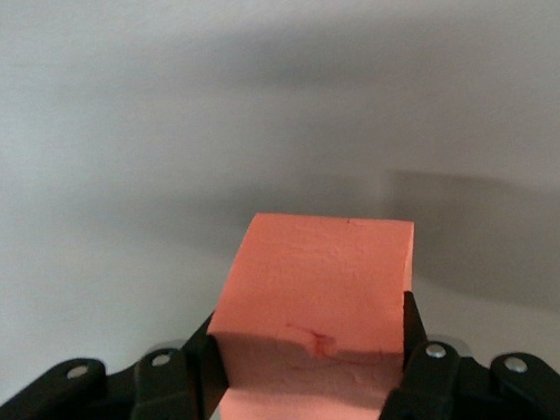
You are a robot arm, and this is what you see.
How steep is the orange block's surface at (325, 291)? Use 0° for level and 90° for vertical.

81°

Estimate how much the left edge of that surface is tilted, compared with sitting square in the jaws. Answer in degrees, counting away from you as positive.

2

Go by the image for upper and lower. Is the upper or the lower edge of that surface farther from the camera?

upper

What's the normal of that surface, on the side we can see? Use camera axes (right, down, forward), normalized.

(-0.12, -0.79, -0.61)

